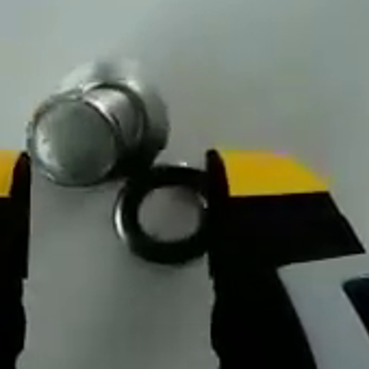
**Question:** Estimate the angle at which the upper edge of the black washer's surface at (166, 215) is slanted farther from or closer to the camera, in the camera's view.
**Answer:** 16° closer to the camera

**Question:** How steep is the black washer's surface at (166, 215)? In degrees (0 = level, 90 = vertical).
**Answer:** 0°

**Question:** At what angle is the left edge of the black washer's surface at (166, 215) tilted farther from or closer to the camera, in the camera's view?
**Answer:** 2° closer to the camera

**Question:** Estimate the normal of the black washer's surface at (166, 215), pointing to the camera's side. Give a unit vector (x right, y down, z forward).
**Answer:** (0.07, 0.21, -0.98)

